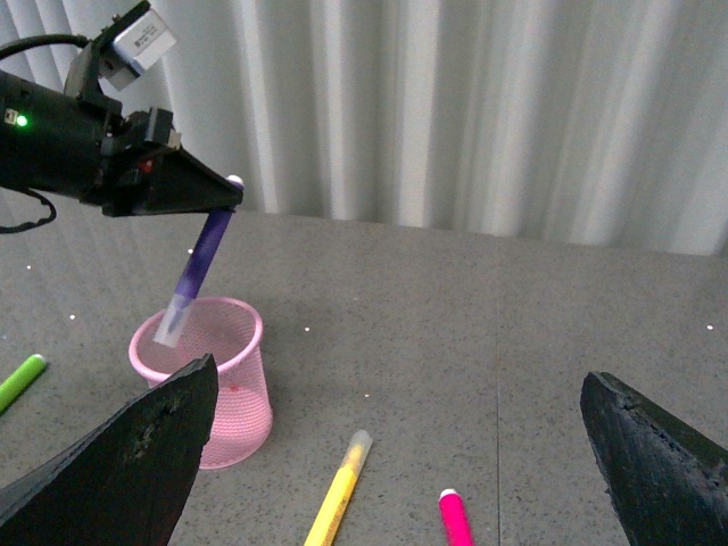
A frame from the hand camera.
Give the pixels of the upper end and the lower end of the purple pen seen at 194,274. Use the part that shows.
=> 224,206 and 163,344
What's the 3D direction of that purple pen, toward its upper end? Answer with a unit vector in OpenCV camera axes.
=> [0.43, -0.90, -0.07]
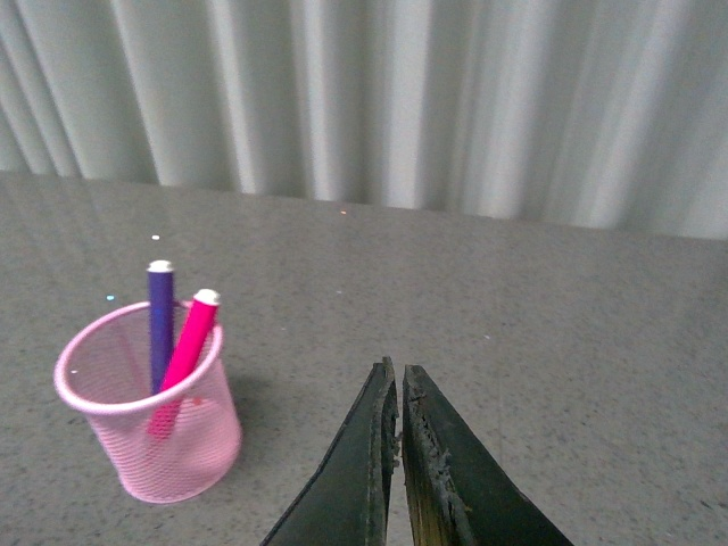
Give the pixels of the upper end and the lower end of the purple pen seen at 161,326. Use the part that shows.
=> 162,260 and 159,393
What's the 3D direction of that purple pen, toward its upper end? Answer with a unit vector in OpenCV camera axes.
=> [0.05, -1.00, -0.06]
